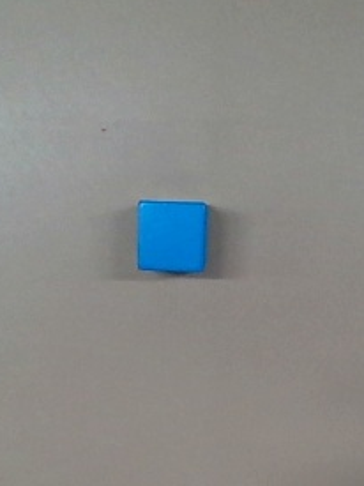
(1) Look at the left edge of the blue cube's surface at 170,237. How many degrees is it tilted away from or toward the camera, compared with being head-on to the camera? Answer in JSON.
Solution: {"direction": "away", "degrees": 4}
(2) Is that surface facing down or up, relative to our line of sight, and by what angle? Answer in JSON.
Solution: {"direction": "down", "degrees": 2}
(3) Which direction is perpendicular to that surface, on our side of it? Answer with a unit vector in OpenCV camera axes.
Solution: x=-0.05, y=0.04, z=-1.00
